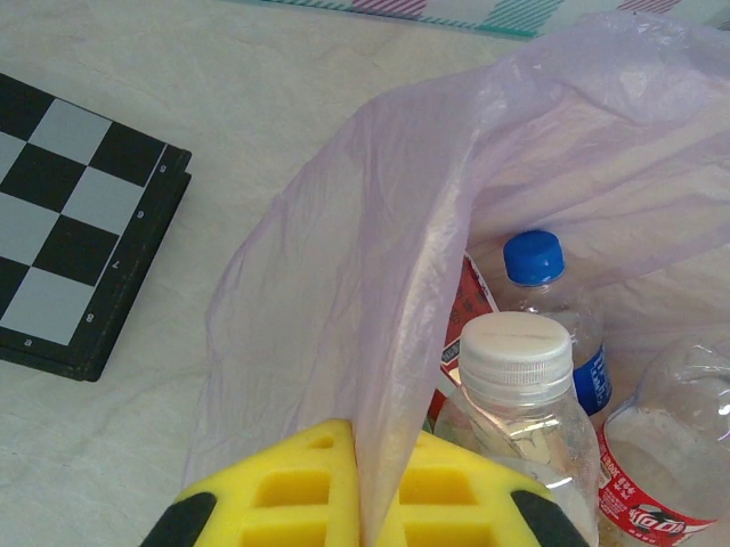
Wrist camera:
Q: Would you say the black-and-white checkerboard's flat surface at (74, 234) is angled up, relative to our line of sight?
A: Yes.
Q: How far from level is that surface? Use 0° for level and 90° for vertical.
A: 1 degree.
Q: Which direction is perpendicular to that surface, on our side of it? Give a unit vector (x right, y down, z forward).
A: x=0.36, y=-0.23, z=-0.90
